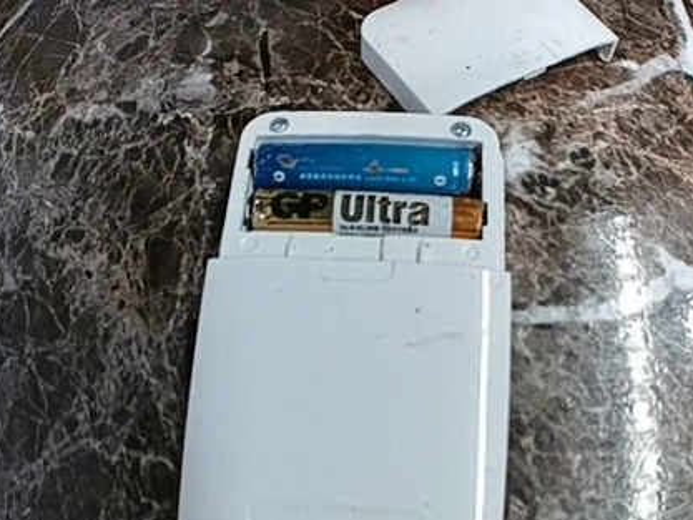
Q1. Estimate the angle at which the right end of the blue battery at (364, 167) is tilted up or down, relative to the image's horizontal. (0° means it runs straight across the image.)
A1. 2 degrees down

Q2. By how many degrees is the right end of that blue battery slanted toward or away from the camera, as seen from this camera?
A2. 5 degrees toward the camera

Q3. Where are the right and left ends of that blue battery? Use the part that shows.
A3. (475, 174) and (253, 166)

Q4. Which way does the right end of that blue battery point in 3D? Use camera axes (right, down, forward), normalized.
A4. (0.99, 0.05, -0.11)

